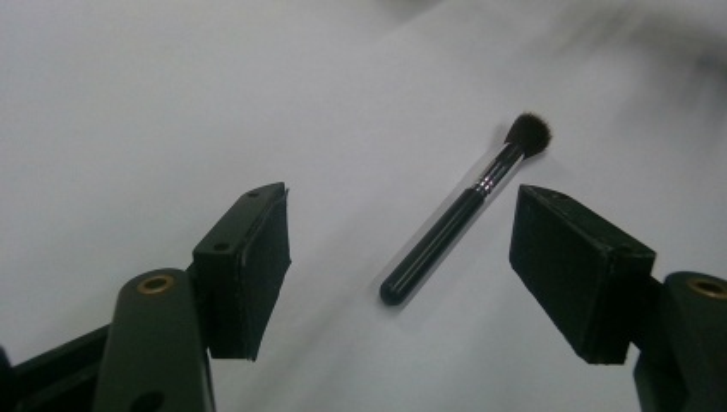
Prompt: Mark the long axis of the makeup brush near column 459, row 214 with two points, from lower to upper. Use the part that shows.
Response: column 383, row 301 and column 541, row 120

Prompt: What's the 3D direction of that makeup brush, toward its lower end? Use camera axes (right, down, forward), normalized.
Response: (-0.65, 0.58, -0.49)

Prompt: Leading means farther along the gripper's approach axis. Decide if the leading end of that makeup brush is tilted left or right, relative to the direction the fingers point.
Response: right

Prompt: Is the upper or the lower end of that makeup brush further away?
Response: upper

